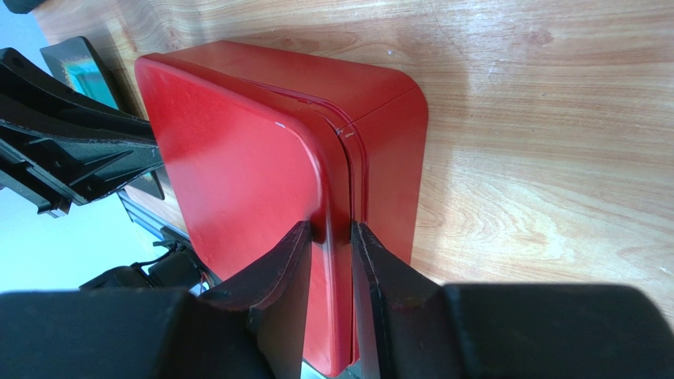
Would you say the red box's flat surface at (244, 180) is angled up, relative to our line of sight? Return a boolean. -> false
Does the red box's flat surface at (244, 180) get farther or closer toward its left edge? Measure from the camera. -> farther
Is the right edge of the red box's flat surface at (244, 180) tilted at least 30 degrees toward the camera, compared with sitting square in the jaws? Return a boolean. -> true
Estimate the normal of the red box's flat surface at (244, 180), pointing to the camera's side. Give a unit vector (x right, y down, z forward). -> x=-0.69, y=0.43, z=-0.59
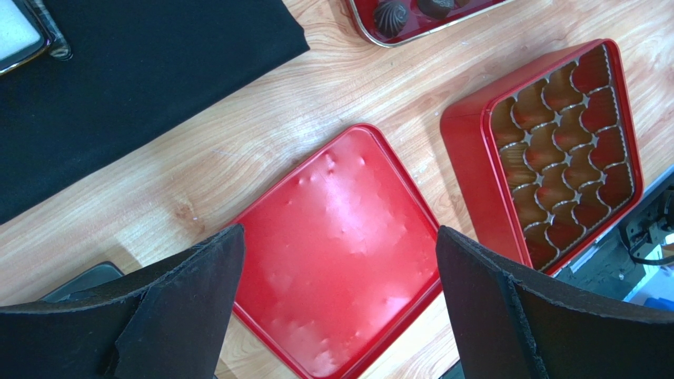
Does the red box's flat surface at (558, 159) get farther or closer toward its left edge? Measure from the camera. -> closer
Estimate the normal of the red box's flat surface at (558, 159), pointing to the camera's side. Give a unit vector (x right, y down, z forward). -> x=0.28, y=0.08, z=-0.96
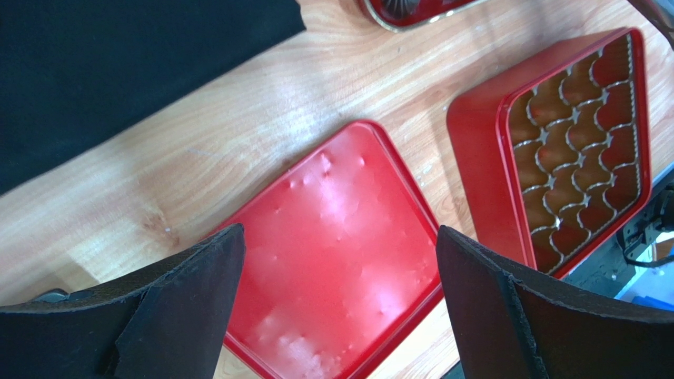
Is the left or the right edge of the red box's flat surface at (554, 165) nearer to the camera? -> left
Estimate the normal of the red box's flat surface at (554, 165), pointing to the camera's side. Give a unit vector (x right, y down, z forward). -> x=0.35, y=0.16, z=-0.92
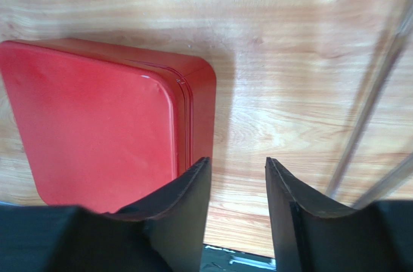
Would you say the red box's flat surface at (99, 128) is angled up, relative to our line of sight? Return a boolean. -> false
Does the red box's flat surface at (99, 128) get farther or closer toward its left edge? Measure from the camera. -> farther
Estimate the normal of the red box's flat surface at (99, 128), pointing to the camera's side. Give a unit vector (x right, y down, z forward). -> x=-0.43, y=0.37, z=-0.82
